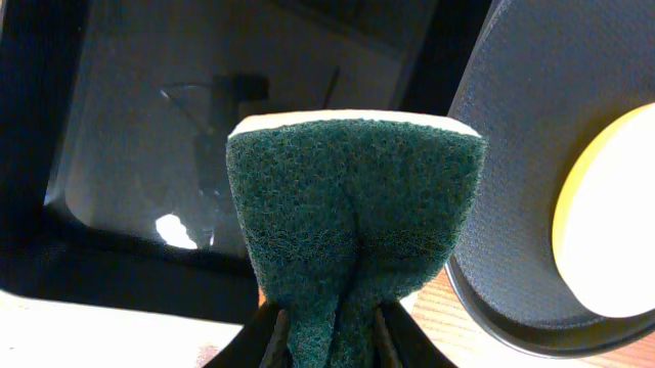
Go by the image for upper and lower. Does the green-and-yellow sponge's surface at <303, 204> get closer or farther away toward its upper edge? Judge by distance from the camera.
Closer.
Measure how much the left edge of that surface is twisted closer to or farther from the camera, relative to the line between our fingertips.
3° closer.
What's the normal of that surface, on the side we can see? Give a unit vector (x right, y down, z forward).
x=0.05, y=0.25, z=-0.97
